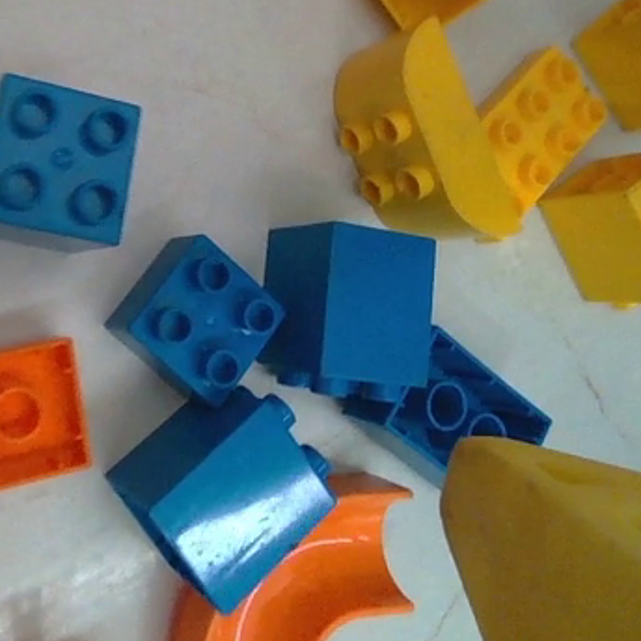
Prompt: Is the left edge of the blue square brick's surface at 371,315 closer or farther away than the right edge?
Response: closer

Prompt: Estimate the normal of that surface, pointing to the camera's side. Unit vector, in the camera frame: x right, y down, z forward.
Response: [0.56, 0.03, -0.83]

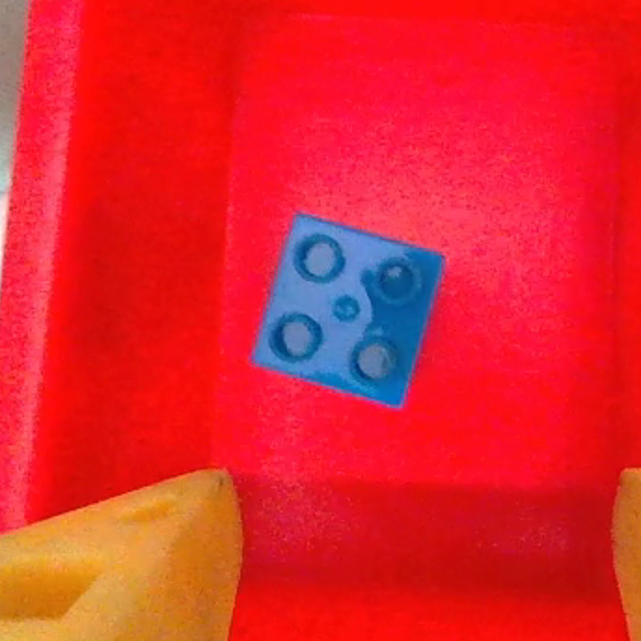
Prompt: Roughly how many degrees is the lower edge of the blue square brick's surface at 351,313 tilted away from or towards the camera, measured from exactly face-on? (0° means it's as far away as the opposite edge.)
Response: 3° towards

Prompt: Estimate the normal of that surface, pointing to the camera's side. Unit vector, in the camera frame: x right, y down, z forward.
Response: [-0.12, -0.04, -0.99]

